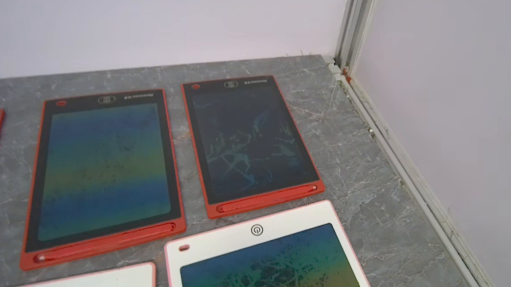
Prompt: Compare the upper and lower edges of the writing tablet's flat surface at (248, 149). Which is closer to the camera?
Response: lower

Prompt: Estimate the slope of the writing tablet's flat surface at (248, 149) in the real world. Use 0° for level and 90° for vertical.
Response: 0 deg

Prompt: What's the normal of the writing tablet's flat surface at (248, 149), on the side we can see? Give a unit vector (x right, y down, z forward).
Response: [0.05, -0.71, -0.70]

